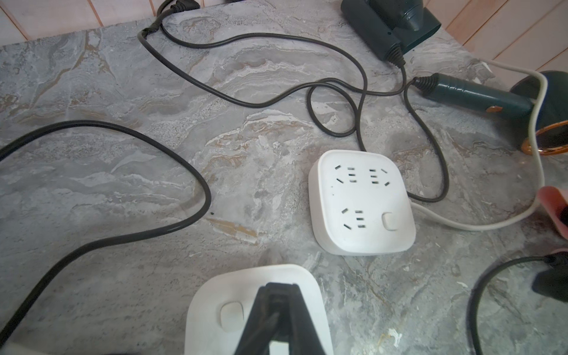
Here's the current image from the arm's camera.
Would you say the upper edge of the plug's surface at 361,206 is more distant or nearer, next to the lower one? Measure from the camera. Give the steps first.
Normal (right, down, forward): [0.23, -0.41, -0.88]
Result: more distant
